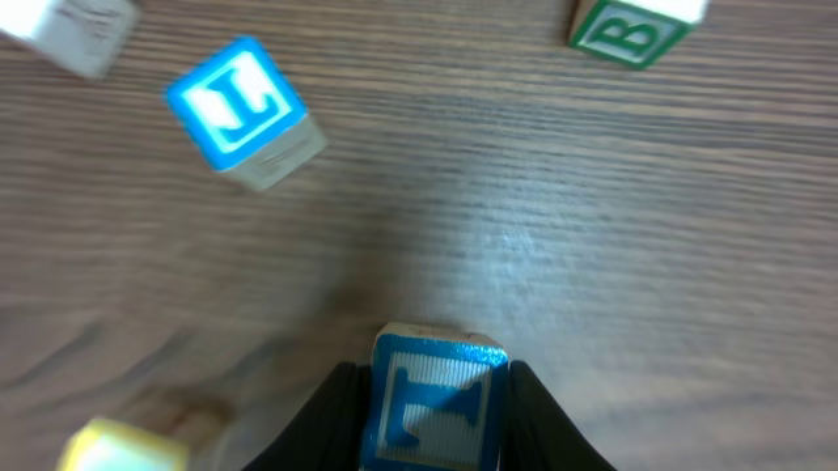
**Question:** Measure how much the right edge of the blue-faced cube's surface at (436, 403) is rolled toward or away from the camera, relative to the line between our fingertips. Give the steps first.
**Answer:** Normal (right, down, forward): x=-0.08, y=-0.08, z=-0.99
Line between the fingertips: x=1.00, y=0.01, z=0.00
Result: 5° toward

